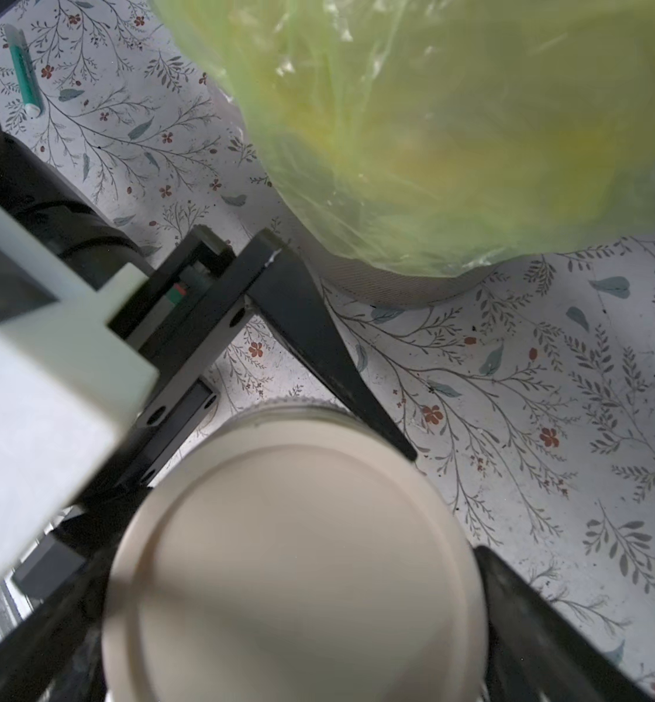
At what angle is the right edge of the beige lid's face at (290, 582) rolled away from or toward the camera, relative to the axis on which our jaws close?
toward by 1 degree

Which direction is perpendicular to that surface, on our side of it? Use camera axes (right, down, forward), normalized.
(0.06, -0.02, -1.00)

